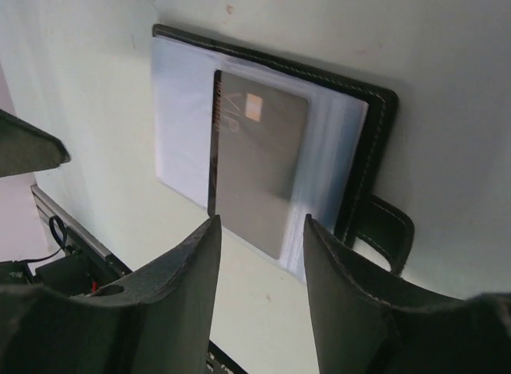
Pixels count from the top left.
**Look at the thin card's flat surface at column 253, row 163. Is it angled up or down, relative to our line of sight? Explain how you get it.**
Normal (right, down, forward): (-0.70, 0.28, -0.66)
Result: down

